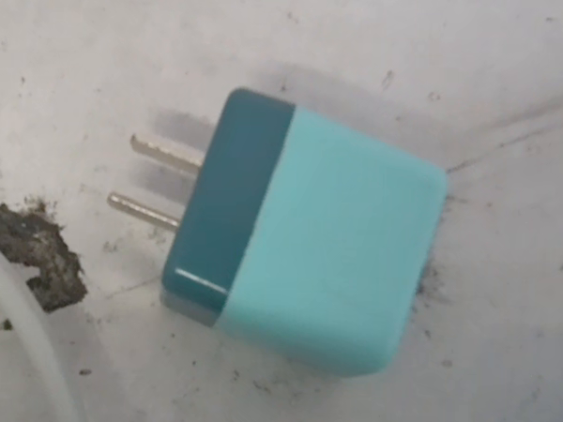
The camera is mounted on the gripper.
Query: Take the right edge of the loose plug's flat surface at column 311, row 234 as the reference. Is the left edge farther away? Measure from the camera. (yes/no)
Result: no
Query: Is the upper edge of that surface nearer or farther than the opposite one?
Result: farther
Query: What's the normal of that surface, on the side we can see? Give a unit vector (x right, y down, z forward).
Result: (0.21, -0.28, -0.93)
